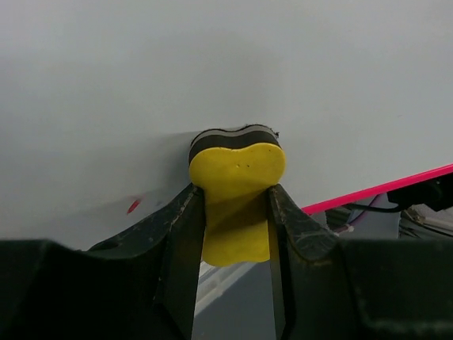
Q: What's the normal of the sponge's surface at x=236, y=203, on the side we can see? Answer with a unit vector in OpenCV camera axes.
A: x=0.07, y=0.46, z=-0.89
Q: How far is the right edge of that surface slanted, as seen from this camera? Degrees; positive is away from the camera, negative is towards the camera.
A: 7
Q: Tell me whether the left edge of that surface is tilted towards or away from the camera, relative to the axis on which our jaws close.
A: Towards the camera
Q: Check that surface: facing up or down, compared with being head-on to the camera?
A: Down
